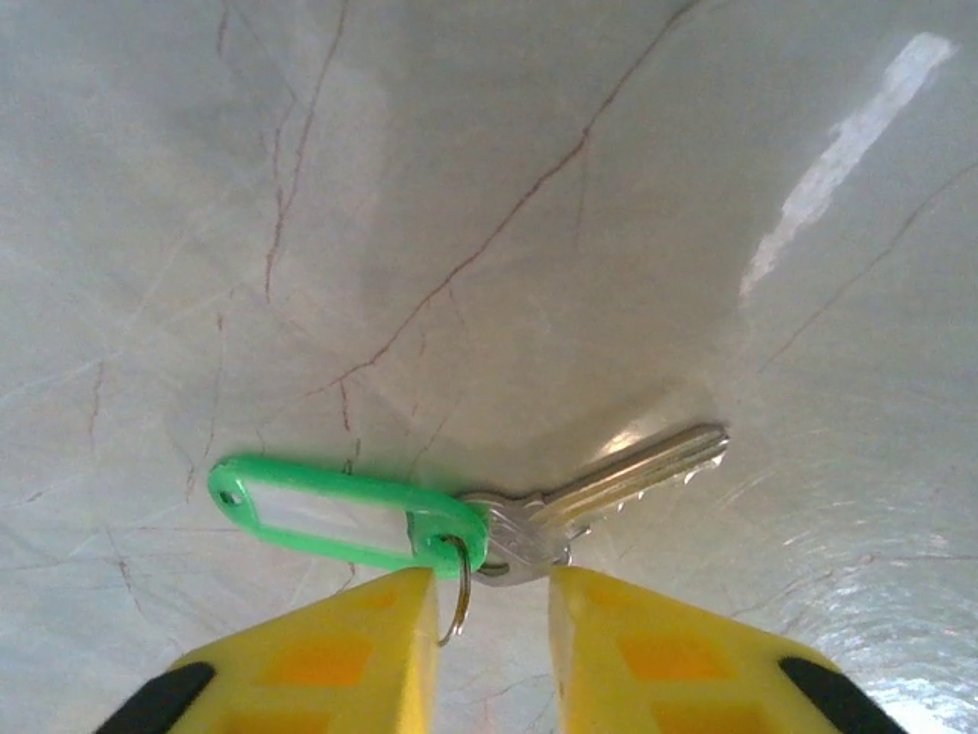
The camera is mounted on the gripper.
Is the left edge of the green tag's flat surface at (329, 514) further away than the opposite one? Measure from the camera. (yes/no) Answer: Yes
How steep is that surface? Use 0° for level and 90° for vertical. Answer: 2 degrees
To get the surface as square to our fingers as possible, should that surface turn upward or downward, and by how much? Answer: Turn it 15 degrees up
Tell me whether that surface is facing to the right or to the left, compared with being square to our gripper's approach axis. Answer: Left
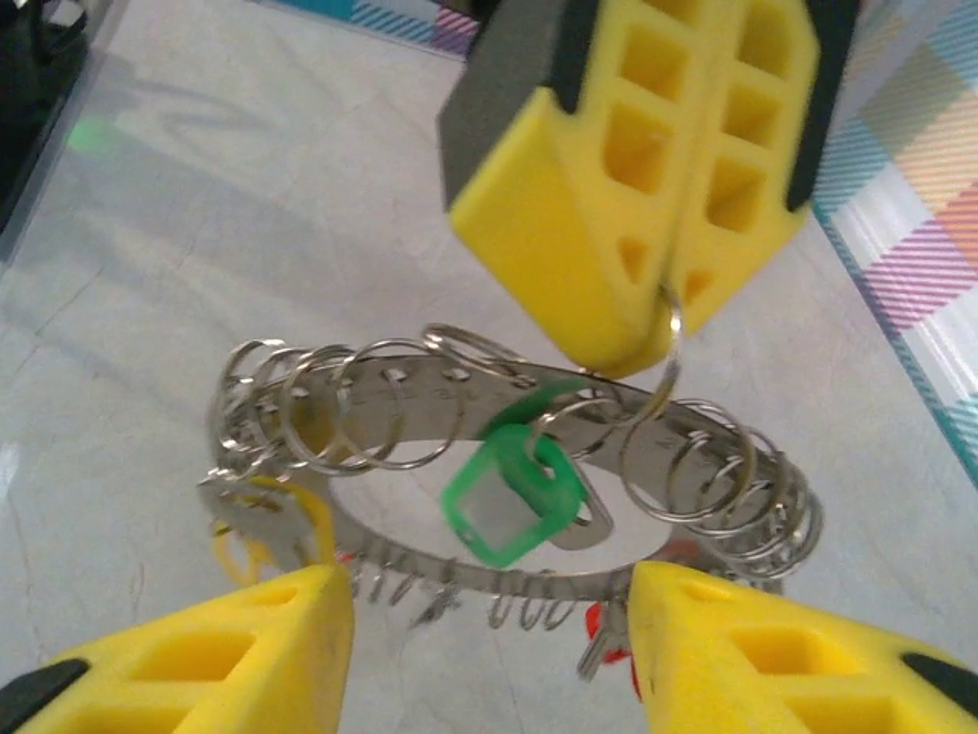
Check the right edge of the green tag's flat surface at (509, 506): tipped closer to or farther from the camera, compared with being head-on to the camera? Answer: Closer
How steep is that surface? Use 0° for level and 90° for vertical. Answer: 72 degrees
